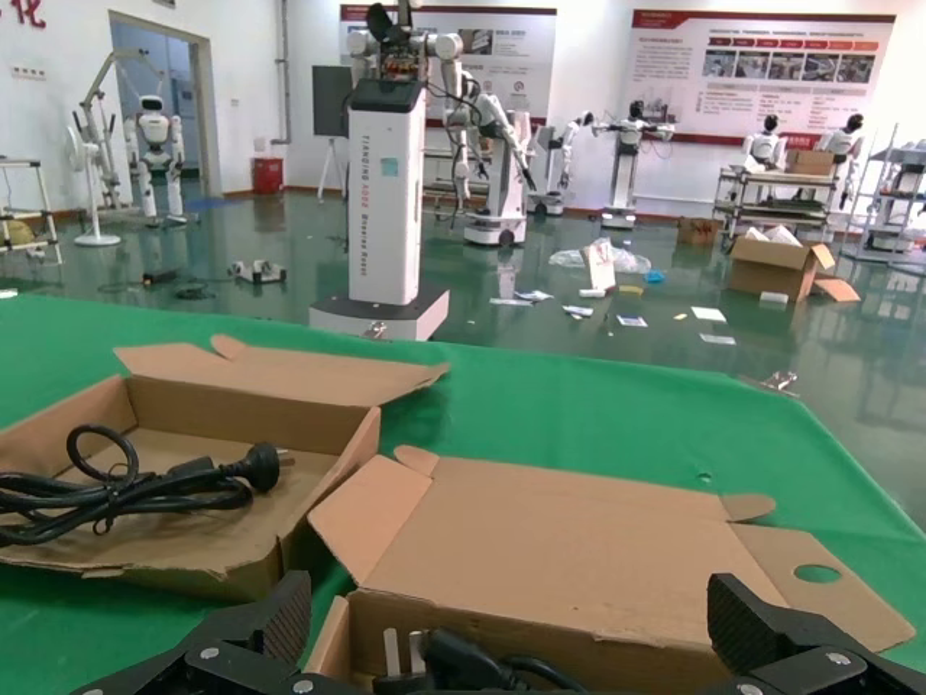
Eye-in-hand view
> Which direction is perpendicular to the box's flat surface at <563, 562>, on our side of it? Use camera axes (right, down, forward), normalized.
[0.08, -0.99, -0.15]
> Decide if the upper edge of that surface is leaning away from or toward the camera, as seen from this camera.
Away
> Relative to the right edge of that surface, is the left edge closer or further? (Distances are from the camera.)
Closer
